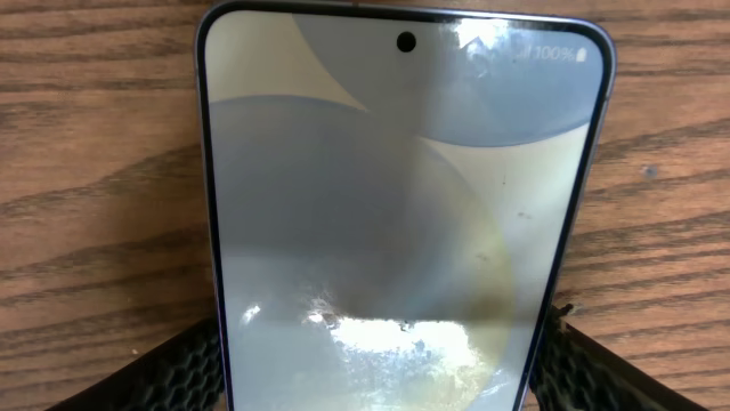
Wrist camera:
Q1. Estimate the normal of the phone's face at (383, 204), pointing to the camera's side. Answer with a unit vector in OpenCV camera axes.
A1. [0.00, 0.34, -0.94]

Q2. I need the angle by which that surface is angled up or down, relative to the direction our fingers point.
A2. 6 degrees up

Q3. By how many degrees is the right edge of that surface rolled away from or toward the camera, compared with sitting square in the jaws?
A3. 0 degrees

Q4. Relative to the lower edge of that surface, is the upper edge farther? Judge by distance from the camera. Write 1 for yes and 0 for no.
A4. 0

